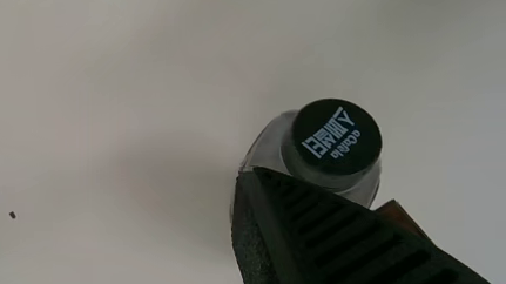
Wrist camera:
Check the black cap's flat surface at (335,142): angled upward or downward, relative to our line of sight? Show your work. Normal (right, down, forward): x=0.13, y=-0.40, z=-0.91
Result: upward
